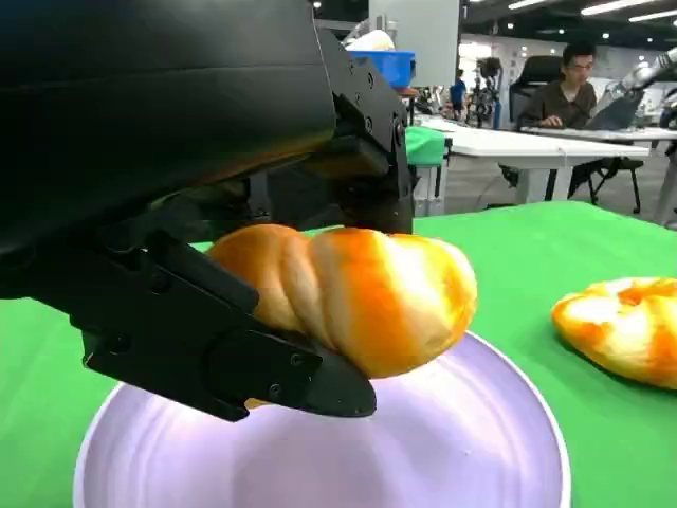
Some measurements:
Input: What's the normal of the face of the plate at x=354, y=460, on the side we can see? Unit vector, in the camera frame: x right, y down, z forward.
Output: x=0.00, y=-0.95, z=-0.33
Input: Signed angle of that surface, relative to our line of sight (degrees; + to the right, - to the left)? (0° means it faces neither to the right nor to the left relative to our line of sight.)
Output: 1
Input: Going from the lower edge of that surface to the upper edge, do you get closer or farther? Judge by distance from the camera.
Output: Farther
